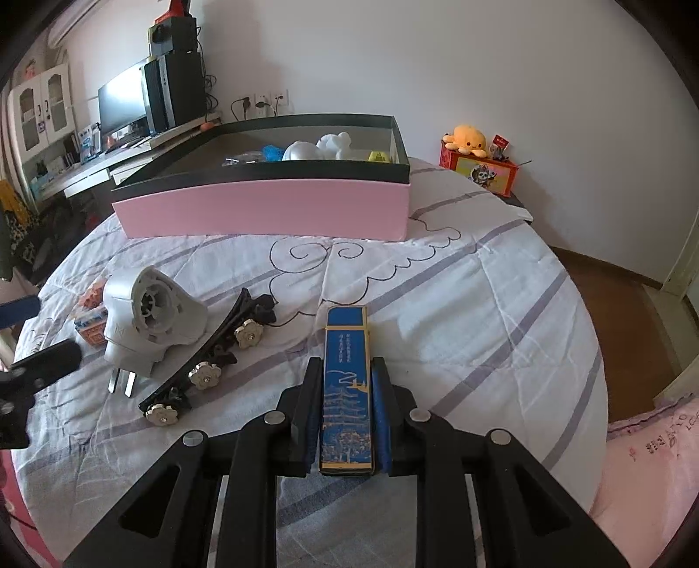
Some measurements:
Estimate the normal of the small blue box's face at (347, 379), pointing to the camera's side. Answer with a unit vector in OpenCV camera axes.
x=0.02, y=-0.80, z=-0.60
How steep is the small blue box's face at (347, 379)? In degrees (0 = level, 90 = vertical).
7 deg
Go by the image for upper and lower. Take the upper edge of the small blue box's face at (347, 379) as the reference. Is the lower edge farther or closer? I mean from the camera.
closer
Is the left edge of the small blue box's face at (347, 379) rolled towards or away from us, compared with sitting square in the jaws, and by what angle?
0 deg
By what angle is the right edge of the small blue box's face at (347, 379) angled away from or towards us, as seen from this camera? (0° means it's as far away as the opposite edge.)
away from us by 1 deg
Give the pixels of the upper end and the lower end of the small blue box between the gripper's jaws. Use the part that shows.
(345, 306) and (348, 475)
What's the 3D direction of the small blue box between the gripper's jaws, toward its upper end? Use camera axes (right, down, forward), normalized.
x=-0.02, y=-0.61, z=0.79
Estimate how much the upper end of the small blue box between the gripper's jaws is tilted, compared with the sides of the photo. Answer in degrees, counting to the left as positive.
1
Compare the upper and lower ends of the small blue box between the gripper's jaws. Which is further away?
the upper end
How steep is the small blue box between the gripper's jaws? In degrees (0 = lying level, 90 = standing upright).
6 deg
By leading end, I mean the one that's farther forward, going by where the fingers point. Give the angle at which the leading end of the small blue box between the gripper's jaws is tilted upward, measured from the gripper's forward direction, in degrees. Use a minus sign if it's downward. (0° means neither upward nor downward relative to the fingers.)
26
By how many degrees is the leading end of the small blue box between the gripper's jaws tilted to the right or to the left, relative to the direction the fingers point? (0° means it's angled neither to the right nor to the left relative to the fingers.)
to the left by 1 deg
